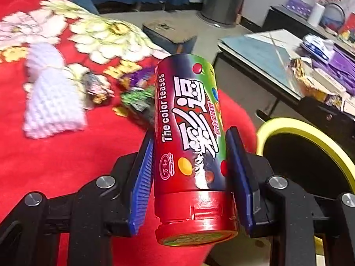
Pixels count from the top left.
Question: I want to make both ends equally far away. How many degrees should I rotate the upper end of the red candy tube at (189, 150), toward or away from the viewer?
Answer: Turn it toward the viewer by 24°

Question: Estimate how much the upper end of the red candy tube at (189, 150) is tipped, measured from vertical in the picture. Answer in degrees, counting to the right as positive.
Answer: -5

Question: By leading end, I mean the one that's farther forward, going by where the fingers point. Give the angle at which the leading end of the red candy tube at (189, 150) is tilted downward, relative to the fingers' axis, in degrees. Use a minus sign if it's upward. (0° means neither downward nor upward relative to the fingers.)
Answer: -38

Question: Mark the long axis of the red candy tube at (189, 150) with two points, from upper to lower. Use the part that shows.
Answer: (182, 53) and (197, 246)

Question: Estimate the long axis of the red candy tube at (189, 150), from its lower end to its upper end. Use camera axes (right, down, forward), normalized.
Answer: [-0.05, -0.91, 0.41]

